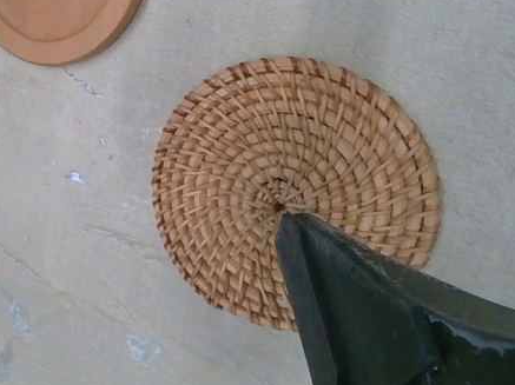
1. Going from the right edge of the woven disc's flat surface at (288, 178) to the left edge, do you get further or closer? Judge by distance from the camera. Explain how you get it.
Normal (right, down, forward): (-0.20, 0.26, -0.94)
Result: further
